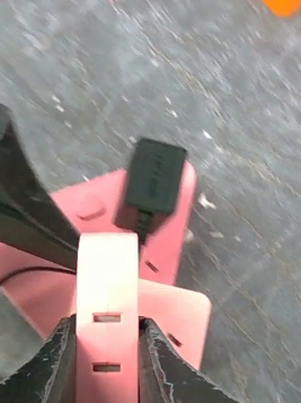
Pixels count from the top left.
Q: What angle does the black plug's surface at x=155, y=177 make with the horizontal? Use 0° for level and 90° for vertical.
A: 10 deg
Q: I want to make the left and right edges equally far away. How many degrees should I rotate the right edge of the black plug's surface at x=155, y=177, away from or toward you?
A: Turn it 10 deg toward me
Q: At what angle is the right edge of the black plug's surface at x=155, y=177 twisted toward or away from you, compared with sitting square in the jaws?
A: 5 deg away
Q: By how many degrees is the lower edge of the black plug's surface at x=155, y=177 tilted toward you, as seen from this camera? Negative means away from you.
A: 20
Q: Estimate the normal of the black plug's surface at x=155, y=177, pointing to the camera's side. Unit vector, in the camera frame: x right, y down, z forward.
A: x=0.16, y=-0.29, z=-0.95
